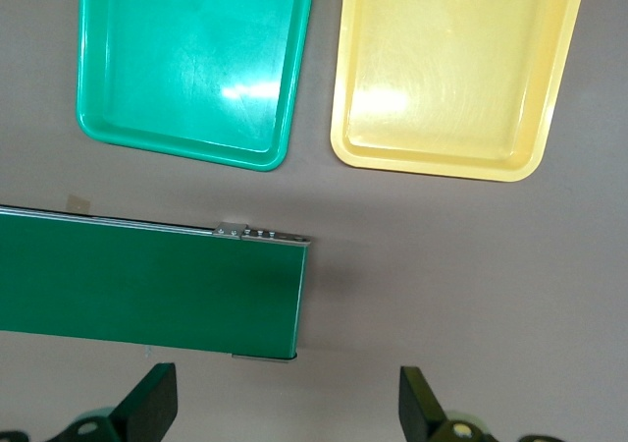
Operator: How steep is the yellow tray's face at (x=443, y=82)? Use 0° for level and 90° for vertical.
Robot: 0°
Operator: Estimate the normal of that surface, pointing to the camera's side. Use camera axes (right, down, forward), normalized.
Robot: [0.01, 0.21, -0.98]
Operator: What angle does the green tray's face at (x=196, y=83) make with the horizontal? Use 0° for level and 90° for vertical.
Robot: 1°
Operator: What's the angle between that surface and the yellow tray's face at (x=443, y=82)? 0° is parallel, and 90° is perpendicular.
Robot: 1°
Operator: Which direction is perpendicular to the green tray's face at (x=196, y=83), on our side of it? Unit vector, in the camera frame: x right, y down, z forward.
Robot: [0.01, 0.20, -0.98]
